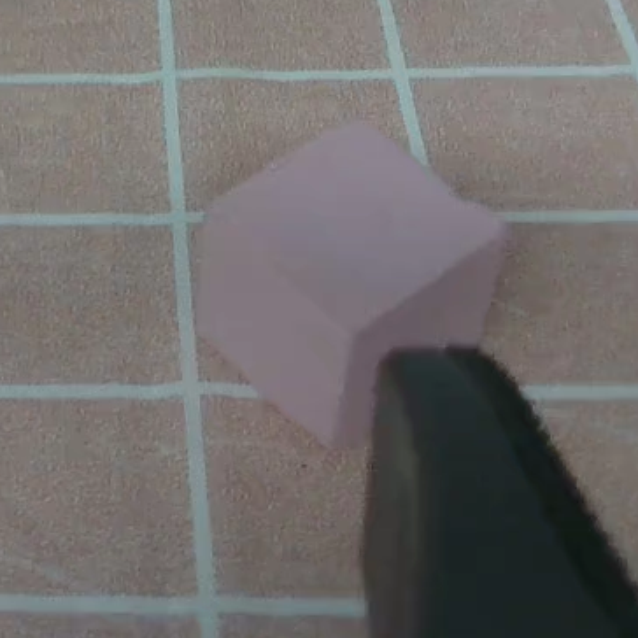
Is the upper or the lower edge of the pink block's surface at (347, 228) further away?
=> upper
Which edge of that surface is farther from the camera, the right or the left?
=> right
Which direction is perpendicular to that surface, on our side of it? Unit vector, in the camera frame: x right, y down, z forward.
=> (0.11, -0.60, -0.79)
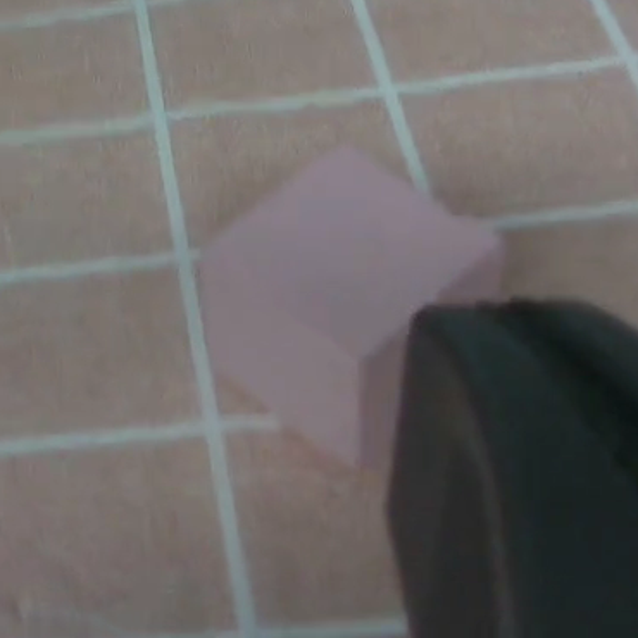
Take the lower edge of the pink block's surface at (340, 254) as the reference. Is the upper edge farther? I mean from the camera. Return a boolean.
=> true
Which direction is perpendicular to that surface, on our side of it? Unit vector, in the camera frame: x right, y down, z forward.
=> (0.02, -0.61, -0.79)
